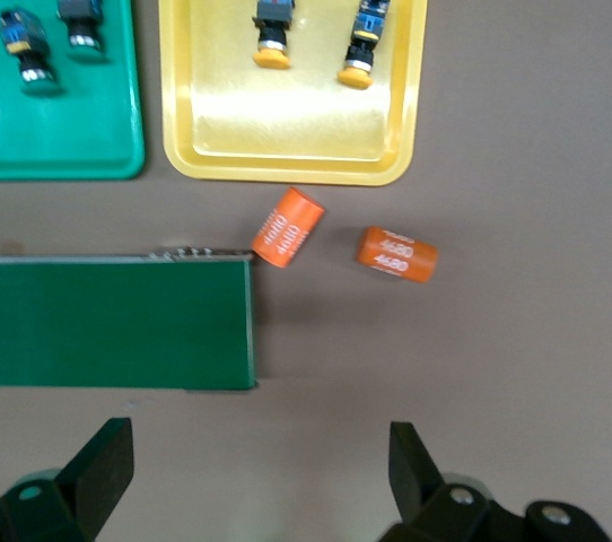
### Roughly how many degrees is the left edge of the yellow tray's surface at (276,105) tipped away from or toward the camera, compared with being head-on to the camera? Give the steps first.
Normal (right, down, forward): (-0.02, 0.27, -0.96)
Result: Away from the camera by 5°.

